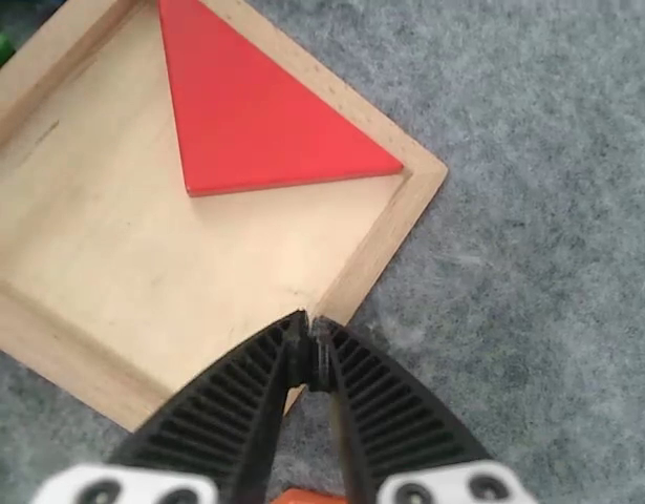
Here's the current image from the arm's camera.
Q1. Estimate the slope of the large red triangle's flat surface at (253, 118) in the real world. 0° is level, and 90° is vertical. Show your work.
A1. Normal (right, down, forward): (0.17, -0.10, -0.98)
Up: (0.19, -0.09, -0.98)
Result: 1°.

